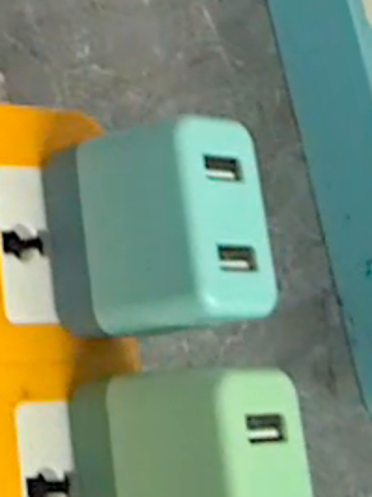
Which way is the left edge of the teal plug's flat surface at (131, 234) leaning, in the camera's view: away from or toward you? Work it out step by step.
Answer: Normal (right, down, forward): [-0.65, 0.01, -0.76]
Result: away
